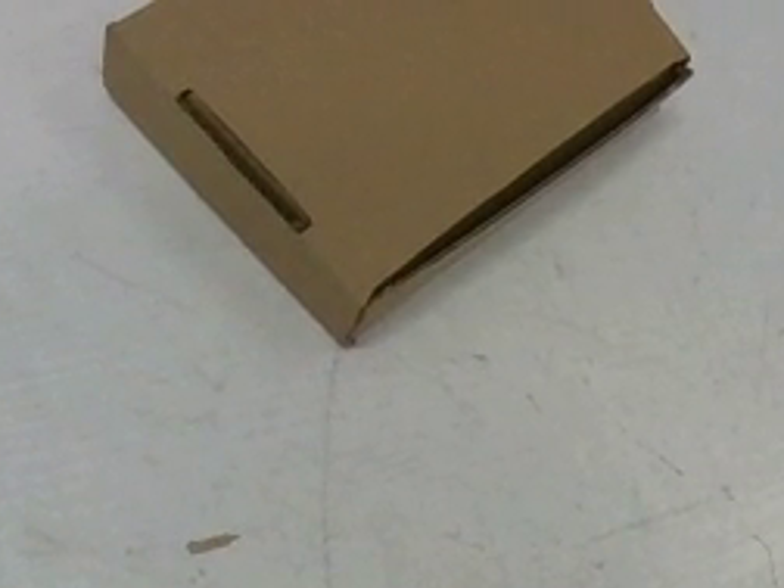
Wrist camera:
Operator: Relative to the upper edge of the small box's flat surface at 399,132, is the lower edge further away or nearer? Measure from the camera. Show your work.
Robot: Normal (right, down, forward): (0.20, -0.43, -0.88)
Result: Nearer
